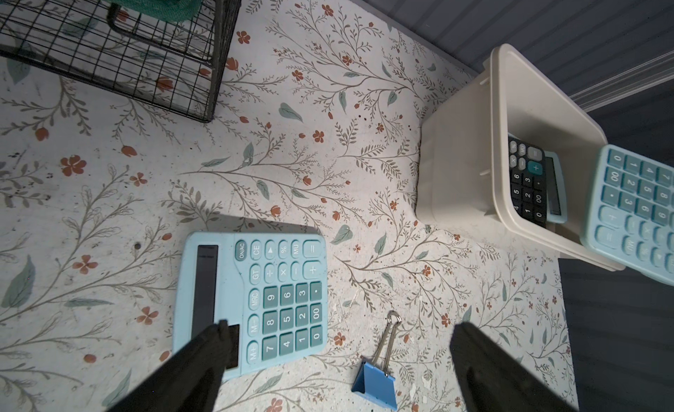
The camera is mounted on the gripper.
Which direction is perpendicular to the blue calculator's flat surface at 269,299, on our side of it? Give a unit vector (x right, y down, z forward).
[0.53, -0.17, -0.83]
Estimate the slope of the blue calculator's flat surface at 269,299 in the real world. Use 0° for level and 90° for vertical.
6 degrees
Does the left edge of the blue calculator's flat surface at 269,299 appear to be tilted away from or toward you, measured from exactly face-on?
Toward
